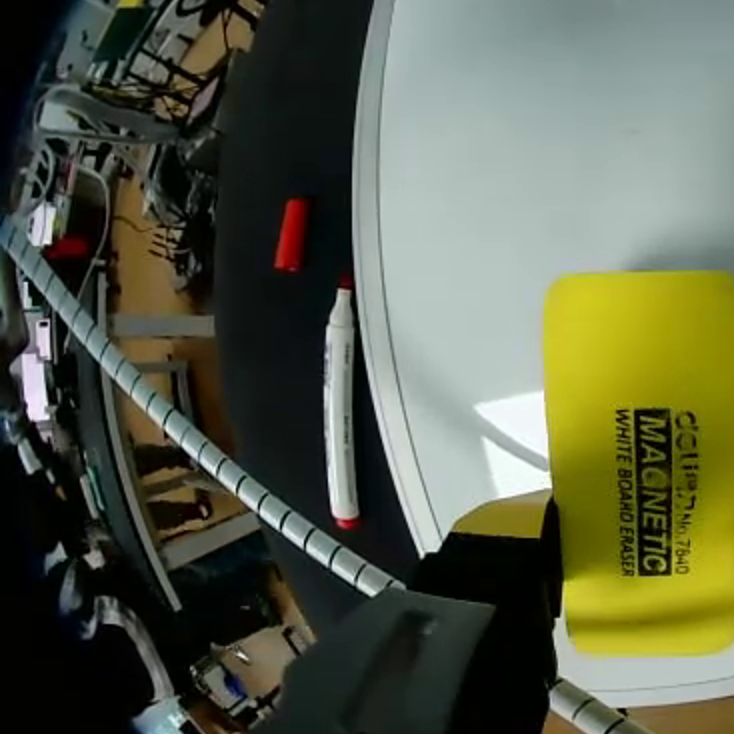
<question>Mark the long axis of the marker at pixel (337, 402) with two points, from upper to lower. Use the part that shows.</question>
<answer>(345, 276) and (348, 529)</answer>
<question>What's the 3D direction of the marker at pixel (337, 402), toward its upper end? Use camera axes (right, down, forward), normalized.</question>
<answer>[0.06, -0.99, -0.16]</answer>
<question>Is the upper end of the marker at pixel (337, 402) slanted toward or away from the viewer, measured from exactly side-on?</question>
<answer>toward the viewer</answer>
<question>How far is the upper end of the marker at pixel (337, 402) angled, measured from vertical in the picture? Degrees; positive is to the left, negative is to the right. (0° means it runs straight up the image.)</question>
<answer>1</answer>
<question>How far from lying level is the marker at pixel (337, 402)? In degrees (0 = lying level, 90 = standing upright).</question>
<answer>1°</answer>
